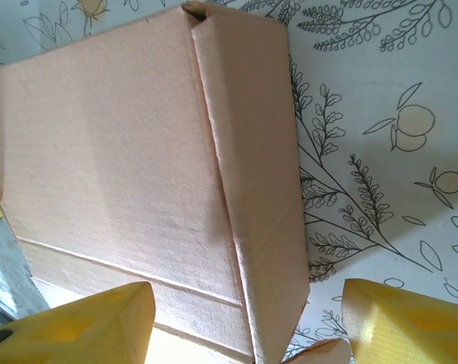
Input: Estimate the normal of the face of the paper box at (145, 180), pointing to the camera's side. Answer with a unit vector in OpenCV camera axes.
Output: x=-0.55, y=0.33, z=-0.77
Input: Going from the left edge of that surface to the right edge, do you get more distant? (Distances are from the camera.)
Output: No
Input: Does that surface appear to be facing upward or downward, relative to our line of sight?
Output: Down
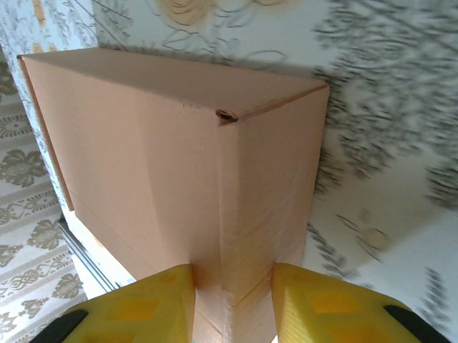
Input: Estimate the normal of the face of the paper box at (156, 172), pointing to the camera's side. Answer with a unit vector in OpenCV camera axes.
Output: x=-0.69, y=0.34, z=-0.64
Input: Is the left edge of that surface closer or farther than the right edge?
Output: Farther
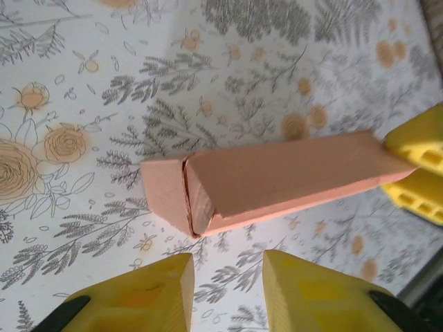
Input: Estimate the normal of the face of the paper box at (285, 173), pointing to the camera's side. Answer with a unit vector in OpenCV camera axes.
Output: x=0.26, y=-0.66, z=-0.70
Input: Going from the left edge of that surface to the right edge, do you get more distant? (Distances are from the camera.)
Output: Yes
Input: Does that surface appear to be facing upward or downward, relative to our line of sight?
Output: Up
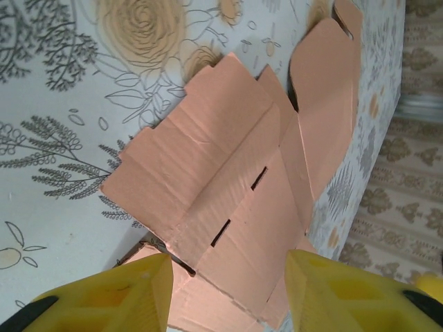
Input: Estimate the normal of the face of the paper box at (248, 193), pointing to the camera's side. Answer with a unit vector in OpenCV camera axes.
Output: x=0.77, y=0.26, z=-0.58
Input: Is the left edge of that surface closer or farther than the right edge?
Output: Closer
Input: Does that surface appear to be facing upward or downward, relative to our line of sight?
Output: Down
